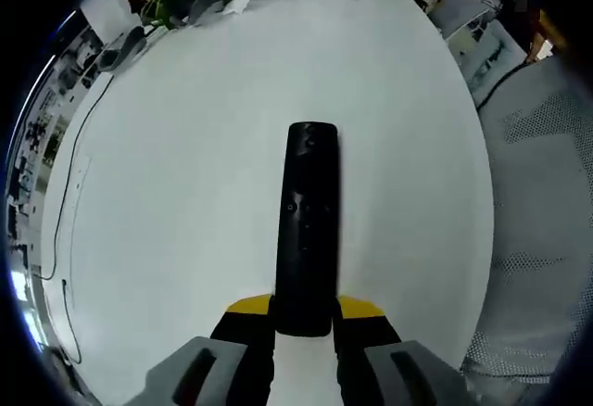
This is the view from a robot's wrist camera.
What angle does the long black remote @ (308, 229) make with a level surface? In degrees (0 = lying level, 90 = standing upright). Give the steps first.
Ends: lower (299, 336); upper (316, 122)
Axis, upper to lower (right, down, forward): x=-0.09, y=0.96, z=-0.25
Up: x=-0.08, y=-0.23, z=-0.97
Result: 2°.
